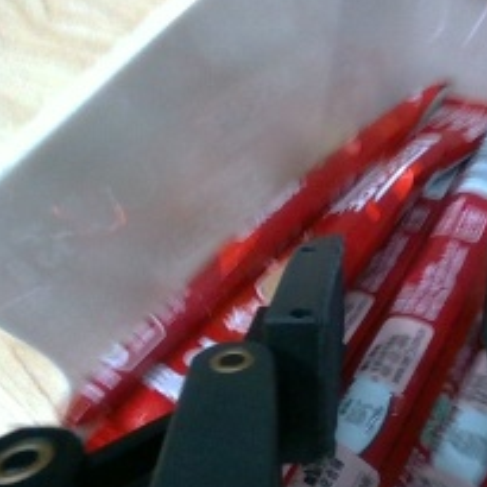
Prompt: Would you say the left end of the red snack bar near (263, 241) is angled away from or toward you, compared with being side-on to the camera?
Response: Toward me

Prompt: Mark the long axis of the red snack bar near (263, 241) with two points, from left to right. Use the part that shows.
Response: (63, 420) and (442, 82)

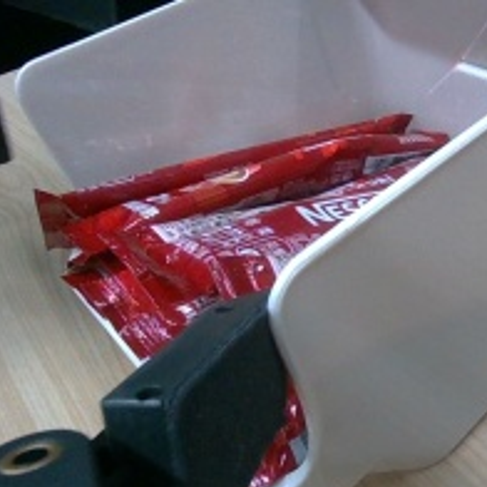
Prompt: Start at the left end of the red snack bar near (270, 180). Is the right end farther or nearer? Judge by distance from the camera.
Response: Farther

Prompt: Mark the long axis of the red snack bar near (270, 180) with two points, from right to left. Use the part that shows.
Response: (445, 134) and (66, 235)

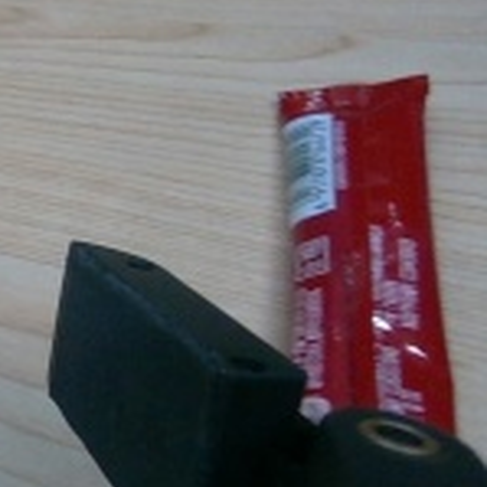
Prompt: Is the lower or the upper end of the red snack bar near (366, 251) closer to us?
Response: The lower end

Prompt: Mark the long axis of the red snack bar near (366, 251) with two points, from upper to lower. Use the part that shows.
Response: (350, 80) and (382, 426)

